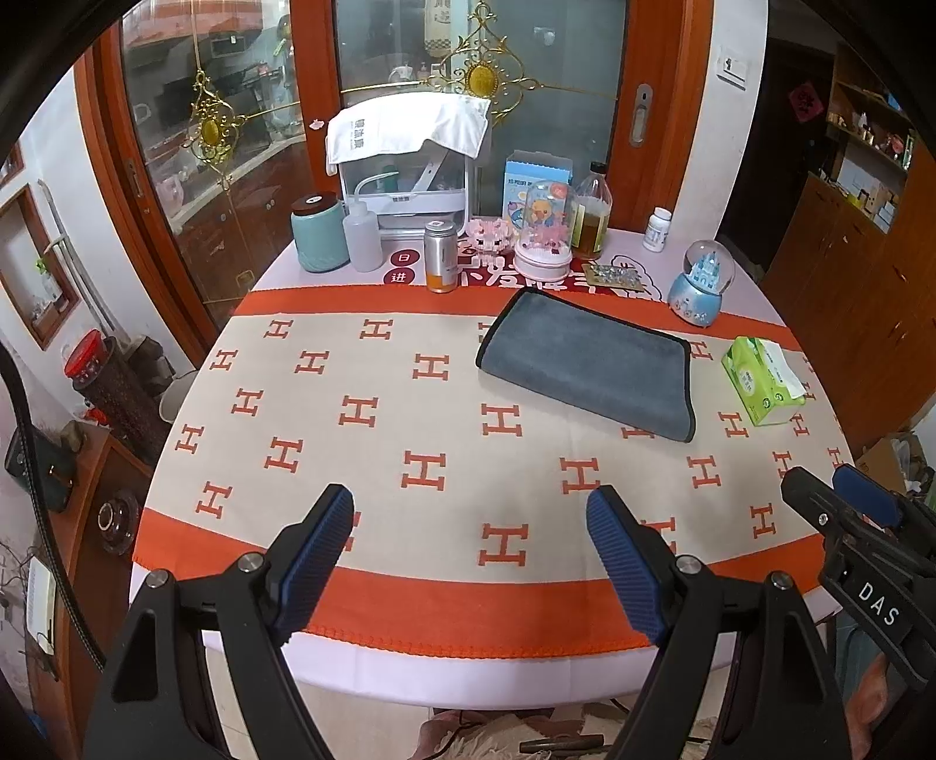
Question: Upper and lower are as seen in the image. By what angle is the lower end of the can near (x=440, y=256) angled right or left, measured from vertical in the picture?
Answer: Right by 2°.

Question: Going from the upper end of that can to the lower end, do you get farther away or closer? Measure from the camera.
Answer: Farther away.

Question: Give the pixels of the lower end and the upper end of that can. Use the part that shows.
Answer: (x=442, y=292) and (x=439, y=219)

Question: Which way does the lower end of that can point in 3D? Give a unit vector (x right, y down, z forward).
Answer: (-0.01, 0.72, 0.69)

